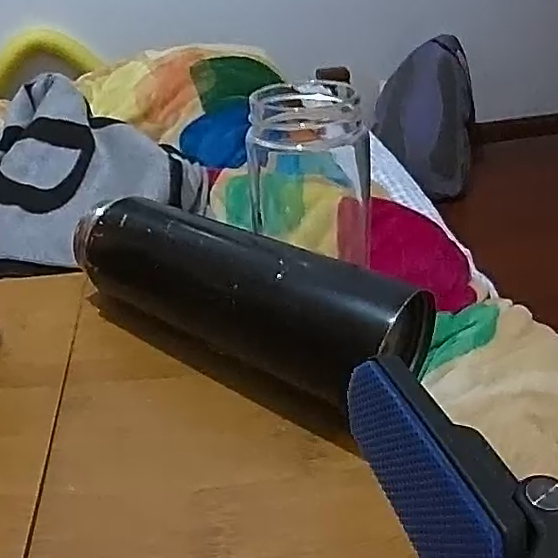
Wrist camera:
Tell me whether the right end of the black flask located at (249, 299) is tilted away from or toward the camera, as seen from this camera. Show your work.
Ends: right (421, 367); left (76, 227)
Axis, left to right (right, down, forward): x=0.79, y=0.29, z=-0.54
Result: Toward.

